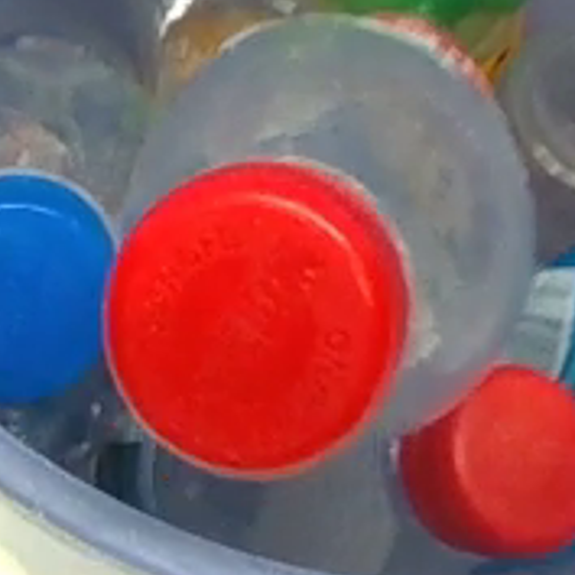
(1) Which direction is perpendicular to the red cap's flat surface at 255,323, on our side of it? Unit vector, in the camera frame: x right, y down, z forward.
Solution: [-0.08, 0.22, -0.97]
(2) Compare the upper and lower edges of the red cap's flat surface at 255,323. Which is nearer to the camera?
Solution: The upper edge
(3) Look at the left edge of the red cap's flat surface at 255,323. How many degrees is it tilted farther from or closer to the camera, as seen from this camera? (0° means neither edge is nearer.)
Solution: Farther from the camera by 6 degrees
